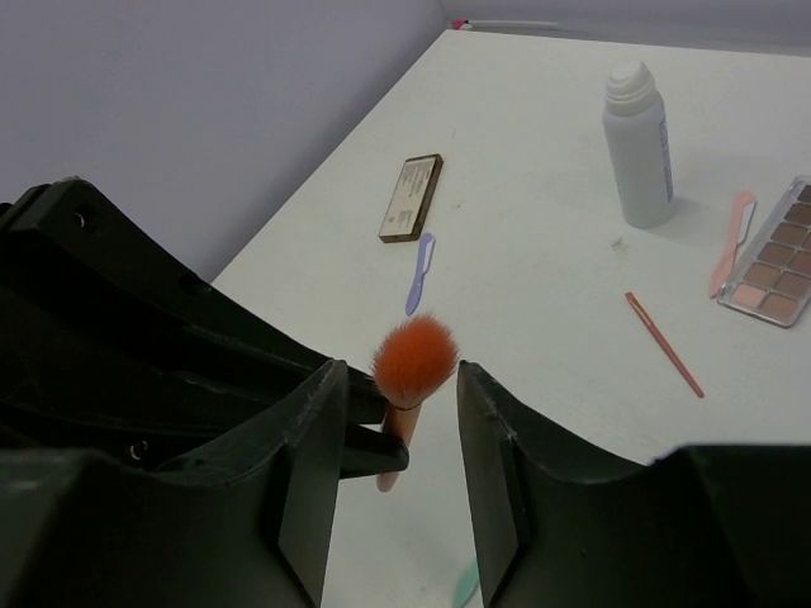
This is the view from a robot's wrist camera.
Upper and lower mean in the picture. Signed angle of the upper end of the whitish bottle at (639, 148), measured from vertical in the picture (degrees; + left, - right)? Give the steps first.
Ends: upper (627, 63); lower (651, 227)
Result: 8
